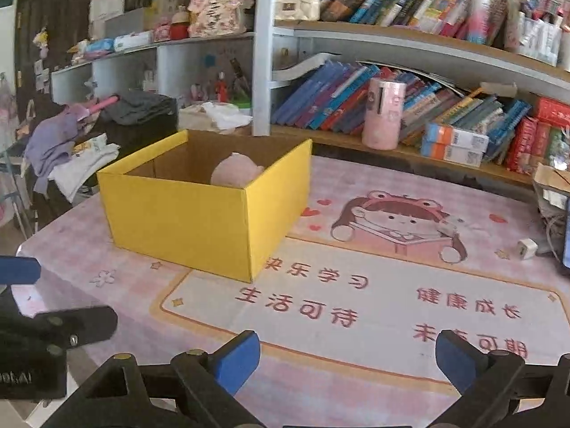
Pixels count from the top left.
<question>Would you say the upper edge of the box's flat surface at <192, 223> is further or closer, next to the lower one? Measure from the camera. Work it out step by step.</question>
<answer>Normal (right, down, forward): x=-0.35, y=0.45, z=-0.82
Result: Closer</answer>
